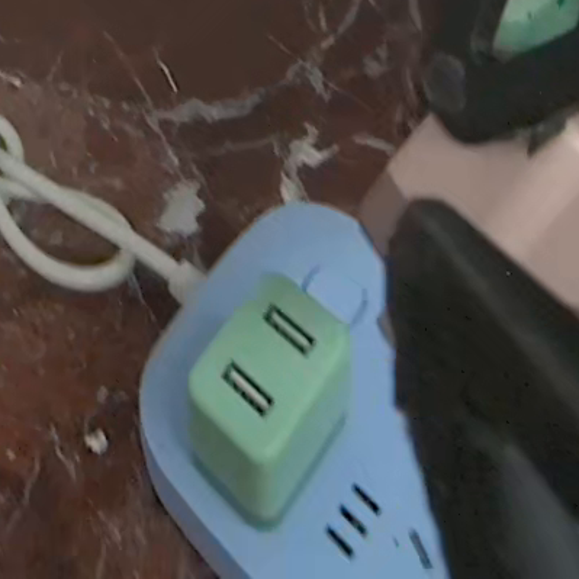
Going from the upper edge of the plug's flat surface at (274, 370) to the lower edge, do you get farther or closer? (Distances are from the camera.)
closer
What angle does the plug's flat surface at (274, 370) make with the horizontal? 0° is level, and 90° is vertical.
2°
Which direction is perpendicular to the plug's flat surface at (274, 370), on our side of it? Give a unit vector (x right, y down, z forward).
(0.07, -0.42, -0.91)
